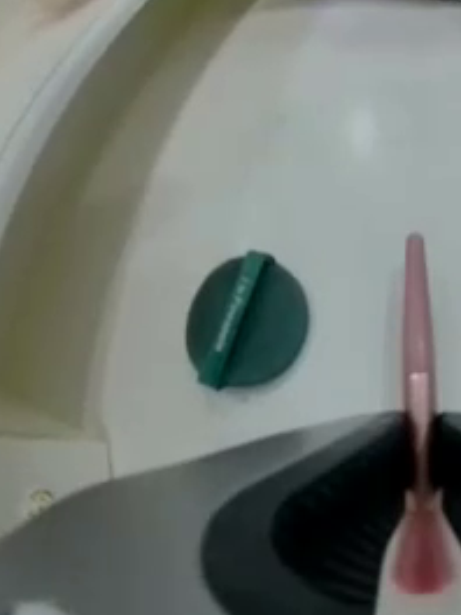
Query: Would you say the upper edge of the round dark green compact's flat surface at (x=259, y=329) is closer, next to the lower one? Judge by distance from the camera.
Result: No.
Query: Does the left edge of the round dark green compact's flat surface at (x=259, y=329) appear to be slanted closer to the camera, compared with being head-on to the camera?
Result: No.
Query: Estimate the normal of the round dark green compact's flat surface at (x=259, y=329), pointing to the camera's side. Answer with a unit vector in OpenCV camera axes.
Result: x=-0.35, y=-0.20, z=-0.92
